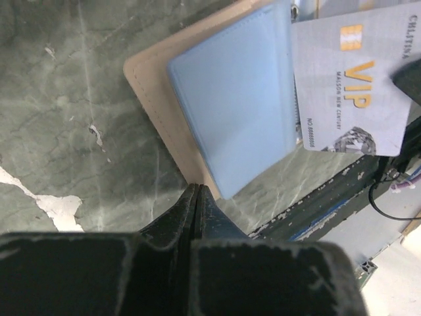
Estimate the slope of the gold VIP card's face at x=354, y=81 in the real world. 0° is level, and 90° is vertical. 57°
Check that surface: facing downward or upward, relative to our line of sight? Downward
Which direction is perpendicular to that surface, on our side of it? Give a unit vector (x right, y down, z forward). x=-0.43, y=0.73, z=-0.52
